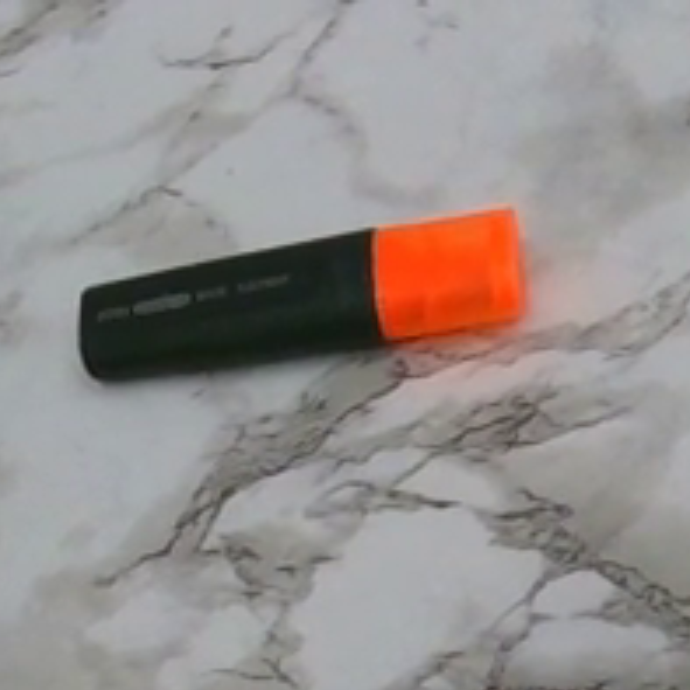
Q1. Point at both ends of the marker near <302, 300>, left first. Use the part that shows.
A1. <78, 341> and <522, 262>

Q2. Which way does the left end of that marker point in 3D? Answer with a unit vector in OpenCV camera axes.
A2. (-0.96, 0.17, 0.24)

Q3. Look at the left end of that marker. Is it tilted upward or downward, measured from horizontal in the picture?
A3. Down.

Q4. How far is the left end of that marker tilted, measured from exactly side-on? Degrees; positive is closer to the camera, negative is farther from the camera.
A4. -16

